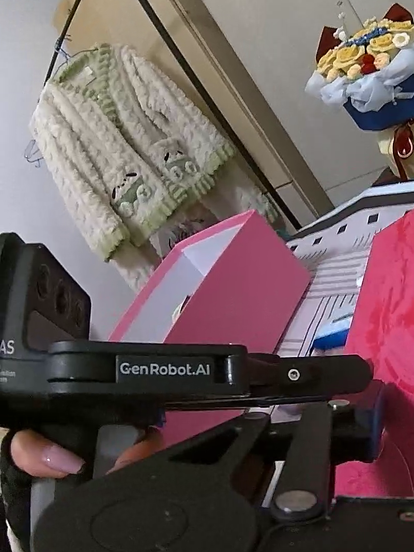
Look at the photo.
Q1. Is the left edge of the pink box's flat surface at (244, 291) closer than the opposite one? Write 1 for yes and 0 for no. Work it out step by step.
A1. Normal (right, down, forward): x=0.51, y=-0.15, z=-0.85
Result: 1

